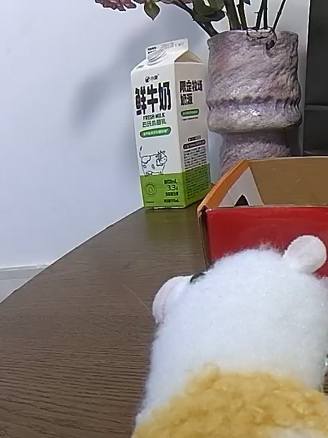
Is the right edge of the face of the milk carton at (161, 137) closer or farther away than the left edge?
closer
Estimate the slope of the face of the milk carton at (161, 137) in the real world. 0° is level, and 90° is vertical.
89°
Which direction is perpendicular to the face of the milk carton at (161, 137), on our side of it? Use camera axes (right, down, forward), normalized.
[-0.57, 0.28, -0.78]
